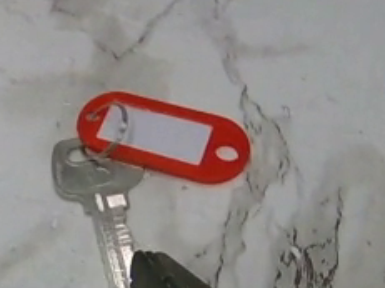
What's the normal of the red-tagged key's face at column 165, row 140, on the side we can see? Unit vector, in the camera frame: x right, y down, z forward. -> [0.03, -0.56, -0.83]
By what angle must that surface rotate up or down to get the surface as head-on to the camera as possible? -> turn it down by 35°
